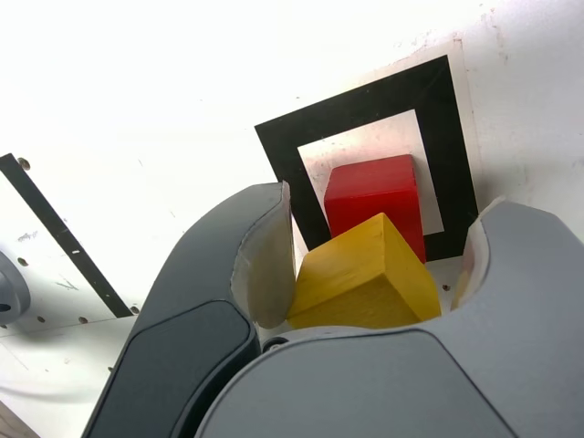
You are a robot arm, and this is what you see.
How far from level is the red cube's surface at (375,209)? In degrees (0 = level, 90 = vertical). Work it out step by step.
Normal (right, down, forward): x=-0.23, y=0.49, z=-0.84
Up: x=-0.22, y=0.49, z=-0.84
Result: 1°
